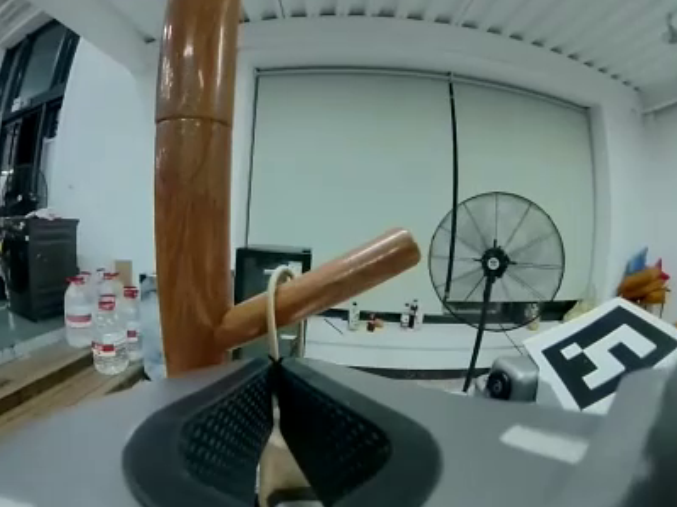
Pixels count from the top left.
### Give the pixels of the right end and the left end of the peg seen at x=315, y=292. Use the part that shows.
x=416, y=242 and x=214, y=336

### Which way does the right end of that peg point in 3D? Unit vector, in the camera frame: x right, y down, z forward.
(0.88, -0.41, 0.25)

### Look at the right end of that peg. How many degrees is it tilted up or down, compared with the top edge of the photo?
25 degrees up.

